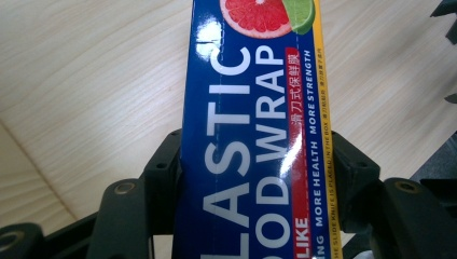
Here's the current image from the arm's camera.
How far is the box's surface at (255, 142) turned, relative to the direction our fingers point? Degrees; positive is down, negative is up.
-36
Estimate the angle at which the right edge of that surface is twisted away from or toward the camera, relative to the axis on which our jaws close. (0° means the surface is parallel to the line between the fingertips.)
toward by 7°
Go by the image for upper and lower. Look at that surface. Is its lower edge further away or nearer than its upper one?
nearer
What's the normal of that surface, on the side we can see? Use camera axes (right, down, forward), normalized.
x=-0.12, y=-0.31, z=-0.94
